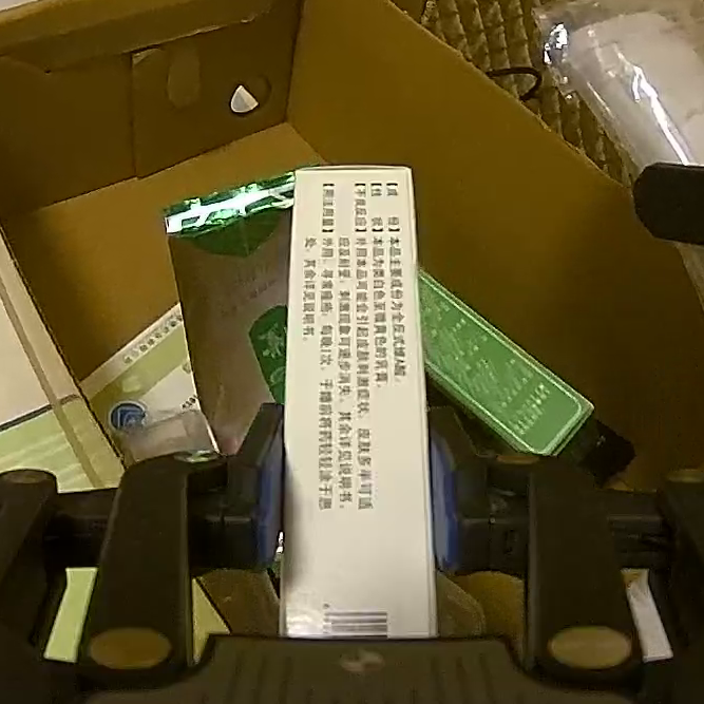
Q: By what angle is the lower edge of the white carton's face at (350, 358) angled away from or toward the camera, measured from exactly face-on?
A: 26 deg toward
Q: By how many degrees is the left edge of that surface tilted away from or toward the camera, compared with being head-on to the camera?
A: 1 deg away
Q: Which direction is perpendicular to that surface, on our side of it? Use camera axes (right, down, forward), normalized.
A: (-0.01, -0.44, -0.90)
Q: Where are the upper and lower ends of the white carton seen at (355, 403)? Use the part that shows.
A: (354, 167) and (357, 638)
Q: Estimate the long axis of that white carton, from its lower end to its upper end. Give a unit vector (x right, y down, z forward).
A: (0.00, -0.90, 0.43)
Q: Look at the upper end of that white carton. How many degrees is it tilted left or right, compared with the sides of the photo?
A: 0 deg
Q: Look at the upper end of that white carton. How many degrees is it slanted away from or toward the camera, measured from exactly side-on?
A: 24 deg away
